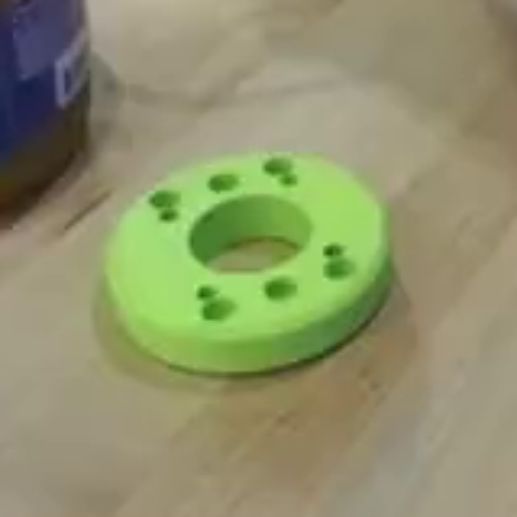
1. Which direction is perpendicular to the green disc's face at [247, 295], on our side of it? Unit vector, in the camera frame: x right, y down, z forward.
x=-0.12, y=-0.72, z=-0.68
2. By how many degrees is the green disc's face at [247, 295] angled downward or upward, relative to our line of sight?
45° up.
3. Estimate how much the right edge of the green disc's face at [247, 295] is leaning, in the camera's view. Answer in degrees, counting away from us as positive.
-10
